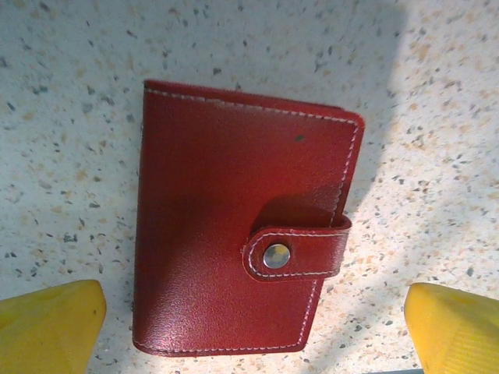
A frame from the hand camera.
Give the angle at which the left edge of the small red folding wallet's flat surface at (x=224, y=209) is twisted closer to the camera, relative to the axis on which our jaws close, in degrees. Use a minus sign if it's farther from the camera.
9
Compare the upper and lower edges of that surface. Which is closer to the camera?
Upper.
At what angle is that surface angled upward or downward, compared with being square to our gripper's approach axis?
8° up.
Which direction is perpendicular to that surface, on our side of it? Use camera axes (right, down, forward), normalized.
(0.14, 0.33, -0.93)
